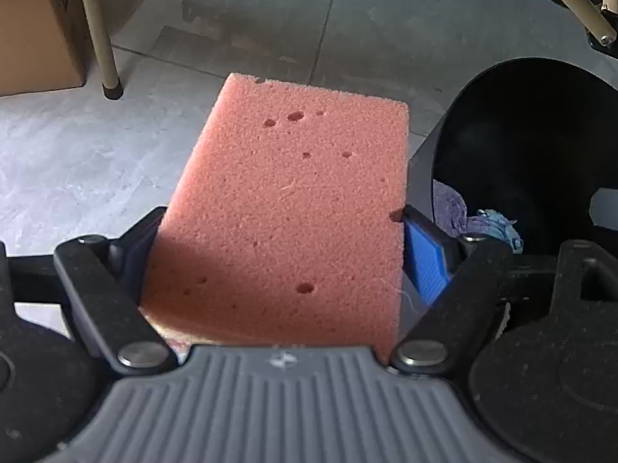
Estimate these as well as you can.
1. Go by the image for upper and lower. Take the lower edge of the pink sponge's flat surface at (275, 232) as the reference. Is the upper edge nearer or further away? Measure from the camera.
further away
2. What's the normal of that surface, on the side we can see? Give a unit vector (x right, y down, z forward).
[0.08, -0.53, -0.84]
